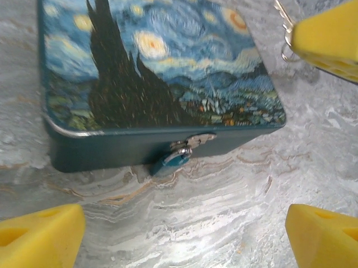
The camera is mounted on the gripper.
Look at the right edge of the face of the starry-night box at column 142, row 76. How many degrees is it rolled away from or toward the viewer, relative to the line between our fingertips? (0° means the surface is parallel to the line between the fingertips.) 29° away from the viewer.
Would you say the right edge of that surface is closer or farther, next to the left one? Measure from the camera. Farther.
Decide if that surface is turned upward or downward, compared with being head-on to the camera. Upward.
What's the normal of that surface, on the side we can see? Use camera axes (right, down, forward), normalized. [0.46, -0.39, -0.80]
